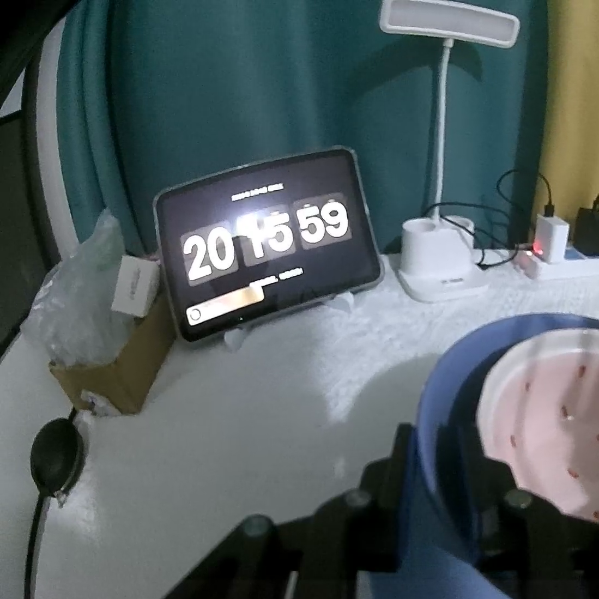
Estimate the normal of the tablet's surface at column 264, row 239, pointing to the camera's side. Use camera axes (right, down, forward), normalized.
[0.12, -0.04, -0.99]
